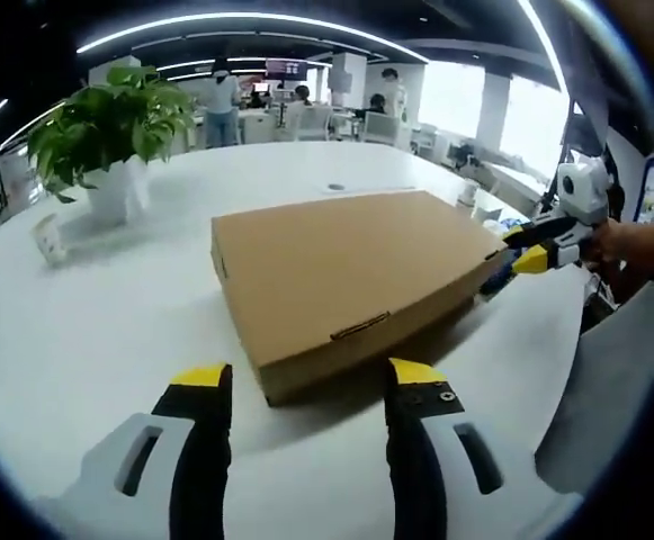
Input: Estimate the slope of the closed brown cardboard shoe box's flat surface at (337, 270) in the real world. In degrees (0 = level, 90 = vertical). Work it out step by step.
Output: Normal (right, down, forward): [0.10, -0.76, -0.64]
Up: [0.12, -0.76, -0.64]
Result: 1°.
